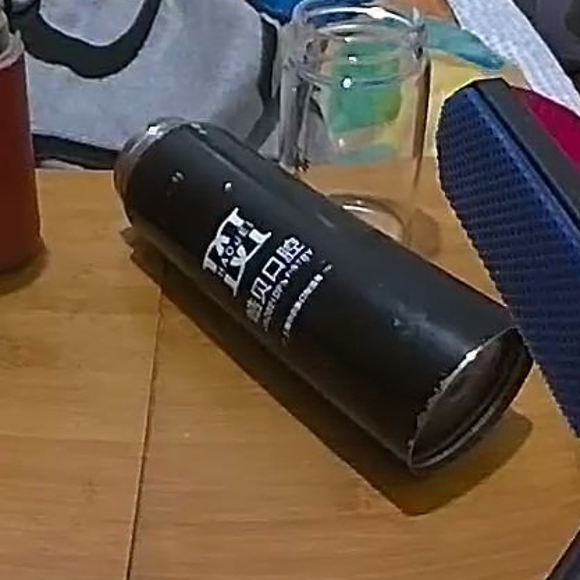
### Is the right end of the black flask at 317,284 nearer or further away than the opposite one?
Nearer

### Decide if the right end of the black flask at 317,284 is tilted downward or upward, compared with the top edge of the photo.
Down

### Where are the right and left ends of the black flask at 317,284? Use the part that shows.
501,418 and 135,140

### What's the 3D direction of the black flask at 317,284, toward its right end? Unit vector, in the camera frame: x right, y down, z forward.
x=0.63, y=0.53, z=-0.57

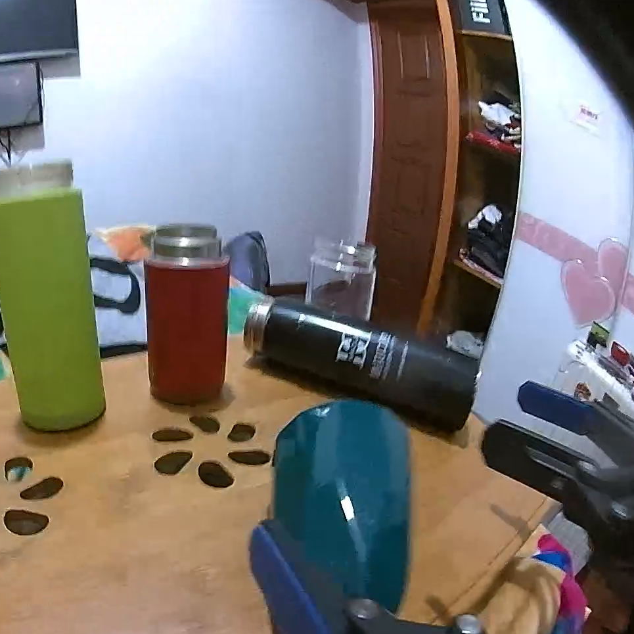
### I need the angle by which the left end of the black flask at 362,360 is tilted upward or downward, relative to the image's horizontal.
Up by 20 deg

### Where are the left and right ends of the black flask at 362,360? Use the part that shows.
246,323 and 472,405

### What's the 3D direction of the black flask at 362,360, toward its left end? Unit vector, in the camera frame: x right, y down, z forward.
x=-0.95, y=-0.25, z=0.19

